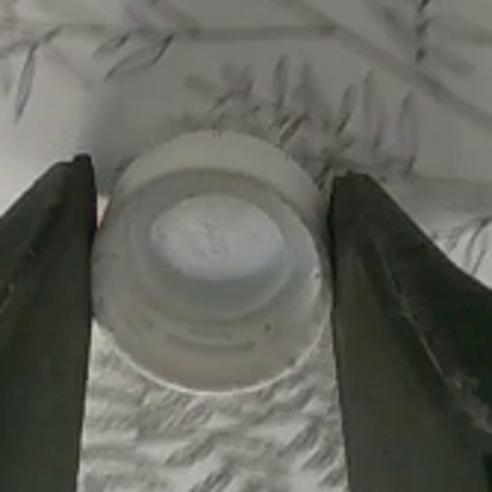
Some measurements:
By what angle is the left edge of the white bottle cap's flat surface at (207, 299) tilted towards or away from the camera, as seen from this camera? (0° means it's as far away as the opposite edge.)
towards the camera by 2 deg
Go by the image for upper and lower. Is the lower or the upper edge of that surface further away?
the lower edge
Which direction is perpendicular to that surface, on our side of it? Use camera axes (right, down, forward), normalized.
[0.07, 0.22, -0.97]
